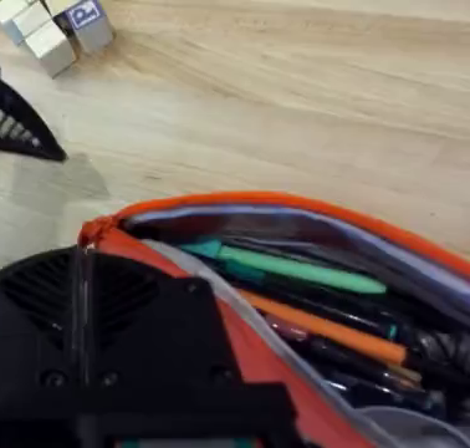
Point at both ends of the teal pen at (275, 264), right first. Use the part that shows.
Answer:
(386, 290) and (181, 242)
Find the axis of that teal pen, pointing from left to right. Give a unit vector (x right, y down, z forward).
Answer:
(0.97, 0.22, -0.07)
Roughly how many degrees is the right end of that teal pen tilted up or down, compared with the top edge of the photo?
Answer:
13° down.
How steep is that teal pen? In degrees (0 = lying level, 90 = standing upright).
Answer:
1°.
